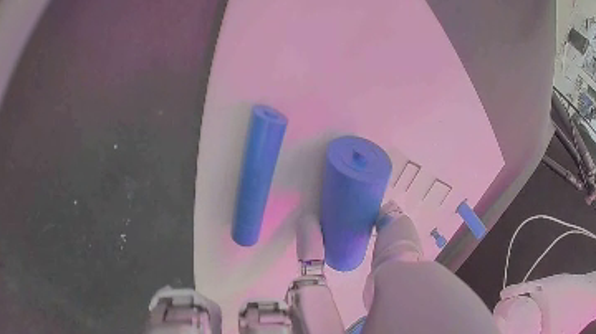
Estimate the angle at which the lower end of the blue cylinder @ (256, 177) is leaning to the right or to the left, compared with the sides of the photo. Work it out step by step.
Ends: lower (244, 245); upper (272, 108)
Result: 12 deg left

